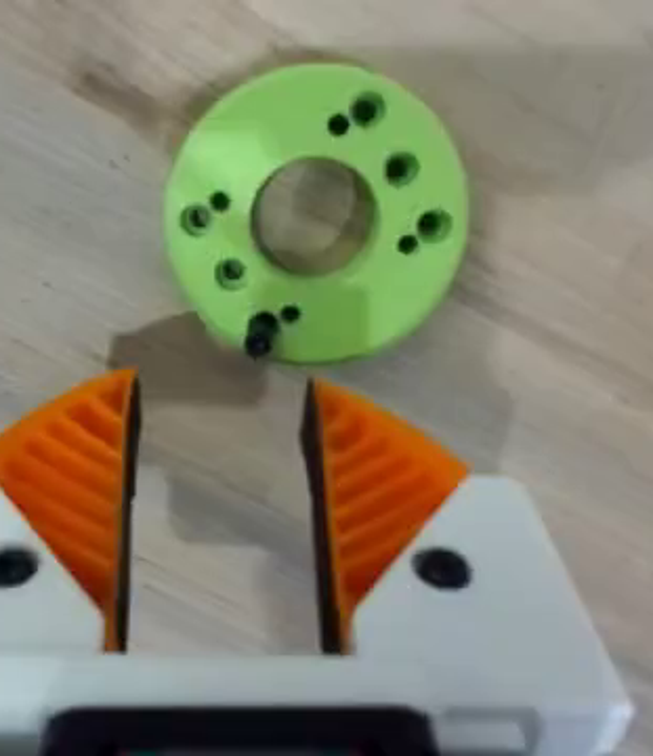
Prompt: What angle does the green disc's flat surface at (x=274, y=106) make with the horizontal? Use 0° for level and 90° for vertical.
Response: 2°

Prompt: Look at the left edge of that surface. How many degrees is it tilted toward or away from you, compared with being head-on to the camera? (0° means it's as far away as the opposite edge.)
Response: toward me by 1°

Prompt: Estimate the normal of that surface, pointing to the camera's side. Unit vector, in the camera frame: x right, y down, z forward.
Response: x=0.09, y=0.30, z=-0.95

